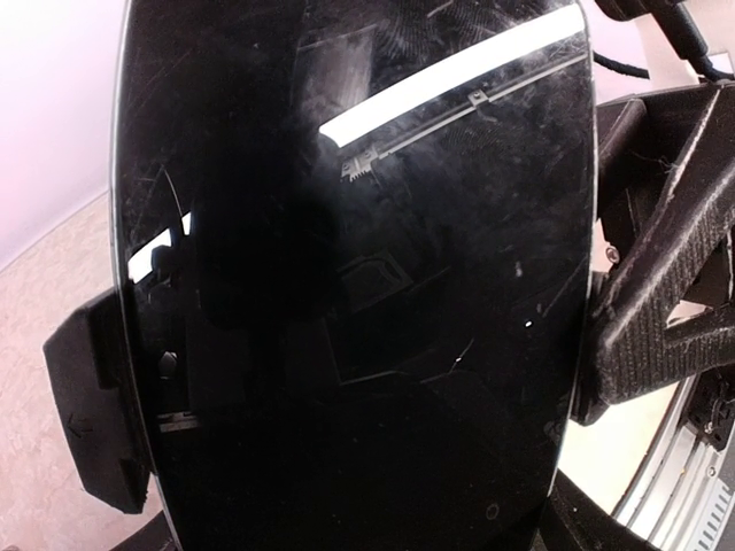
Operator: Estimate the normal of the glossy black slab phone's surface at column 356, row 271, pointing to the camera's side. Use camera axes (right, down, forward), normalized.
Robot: [0.16, 0.16, -0.97]
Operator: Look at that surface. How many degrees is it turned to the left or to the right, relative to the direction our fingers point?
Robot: 10° right
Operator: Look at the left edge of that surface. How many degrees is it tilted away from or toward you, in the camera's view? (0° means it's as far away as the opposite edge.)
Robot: 8° toward
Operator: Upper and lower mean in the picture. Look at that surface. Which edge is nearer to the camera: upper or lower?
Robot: Upper
